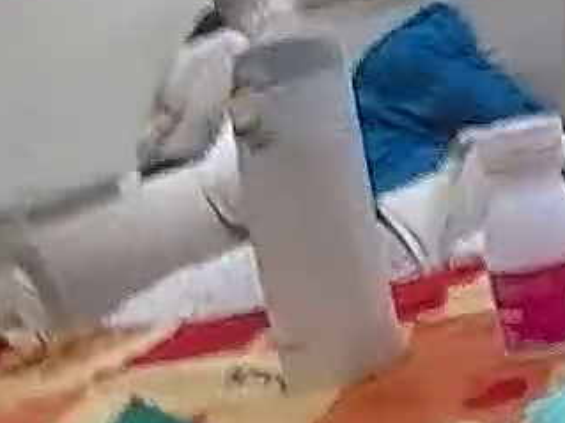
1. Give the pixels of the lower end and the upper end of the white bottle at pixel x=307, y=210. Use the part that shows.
x=347, y=382 and x=277, y=36
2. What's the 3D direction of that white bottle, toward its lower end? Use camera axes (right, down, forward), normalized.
[0.26, 0.96, 0.09]
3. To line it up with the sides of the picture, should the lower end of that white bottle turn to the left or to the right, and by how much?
turn it to the left by 11°
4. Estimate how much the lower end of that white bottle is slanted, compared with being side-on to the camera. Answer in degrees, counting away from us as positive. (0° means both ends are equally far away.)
6
